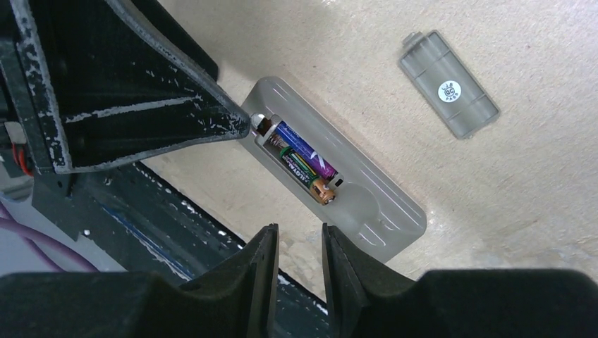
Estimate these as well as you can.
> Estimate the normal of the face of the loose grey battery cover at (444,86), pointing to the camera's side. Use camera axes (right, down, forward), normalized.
x=-0.33, y=0.29, z=-0.90
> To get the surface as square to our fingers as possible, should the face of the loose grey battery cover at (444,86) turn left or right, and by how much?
Turn it right by 21 deg
